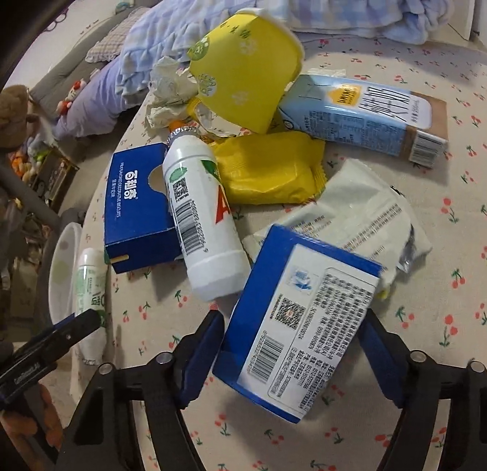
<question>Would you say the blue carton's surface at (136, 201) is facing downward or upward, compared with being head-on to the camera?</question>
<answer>upward</answer>
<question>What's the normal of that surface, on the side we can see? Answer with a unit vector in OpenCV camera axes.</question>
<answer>[0.20, -0.46, -0.86]</answer>
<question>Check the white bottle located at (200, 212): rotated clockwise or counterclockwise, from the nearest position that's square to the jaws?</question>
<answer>counterclockwise</answer>
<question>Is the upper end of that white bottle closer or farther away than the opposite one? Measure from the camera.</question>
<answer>farther away</answer>
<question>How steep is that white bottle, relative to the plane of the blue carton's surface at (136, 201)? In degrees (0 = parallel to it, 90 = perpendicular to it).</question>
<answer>14 degrees</answer>
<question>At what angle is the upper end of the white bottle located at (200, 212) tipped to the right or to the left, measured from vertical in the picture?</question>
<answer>15 degrees to the left</answer>
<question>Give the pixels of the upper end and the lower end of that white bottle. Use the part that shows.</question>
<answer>(182, 127) and (227, 295)</answer>
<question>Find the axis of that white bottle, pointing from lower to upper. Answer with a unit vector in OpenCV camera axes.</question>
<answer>[-0.31, -0.94, 0.16]</answer>
